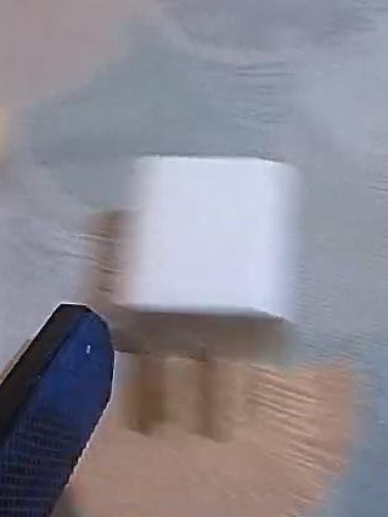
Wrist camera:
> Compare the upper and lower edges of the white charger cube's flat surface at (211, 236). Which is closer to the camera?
lower
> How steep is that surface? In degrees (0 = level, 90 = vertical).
1 degree
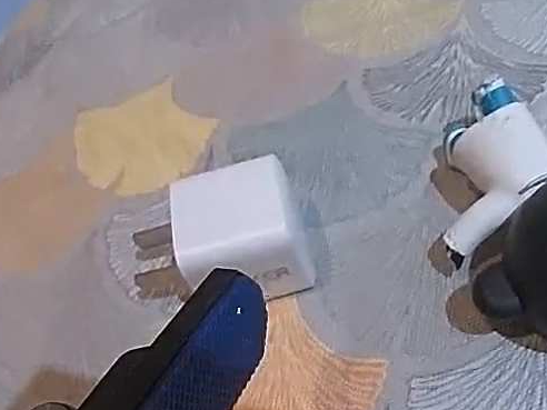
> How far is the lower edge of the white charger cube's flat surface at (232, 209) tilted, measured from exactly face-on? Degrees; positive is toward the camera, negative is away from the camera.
36
